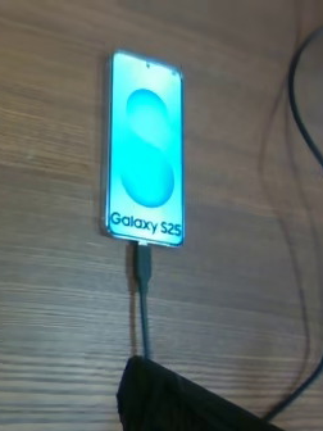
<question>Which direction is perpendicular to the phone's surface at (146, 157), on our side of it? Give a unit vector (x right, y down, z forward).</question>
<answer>x=0.71, y=-0.17, z=-0.68</answer>
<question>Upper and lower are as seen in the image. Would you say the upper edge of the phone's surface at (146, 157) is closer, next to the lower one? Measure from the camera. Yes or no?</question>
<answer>No.</answer>
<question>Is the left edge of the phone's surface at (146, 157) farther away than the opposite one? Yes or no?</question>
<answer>No.</answer>
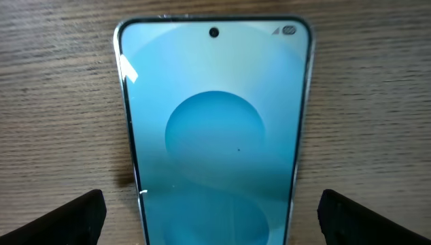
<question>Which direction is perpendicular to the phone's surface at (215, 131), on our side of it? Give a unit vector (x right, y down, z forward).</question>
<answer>x=0.01, y=0.32, z=-0.95</answer>
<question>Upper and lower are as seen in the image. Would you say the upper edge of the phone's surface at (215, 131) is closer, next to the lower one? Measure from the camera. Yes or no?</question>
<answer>Yes.</answer>
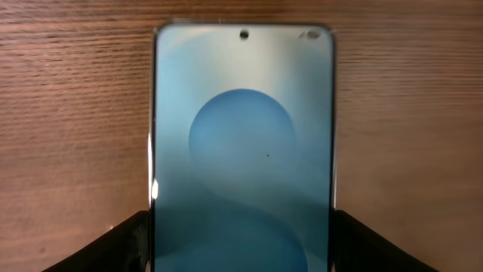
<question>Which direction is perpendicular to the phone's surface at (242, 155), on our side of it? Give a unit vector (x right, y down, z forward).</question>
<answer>x=0.07, y=0.08, z=-0.99</answer>
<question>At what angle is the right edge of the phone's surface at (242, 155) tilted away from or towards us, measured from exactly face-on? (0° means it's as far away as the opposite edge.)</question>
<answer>Away by 4 degrees.</answer>
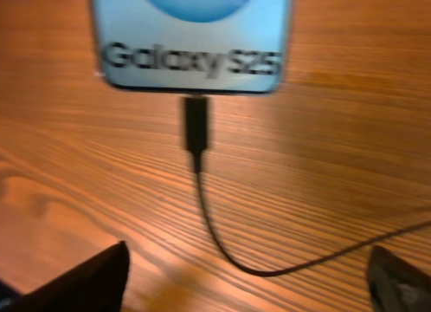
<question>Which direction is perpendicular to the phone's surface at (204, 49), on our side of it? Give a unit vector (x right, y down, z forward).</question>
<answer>x=0.01, y=0.40, z=-0.92</answer>
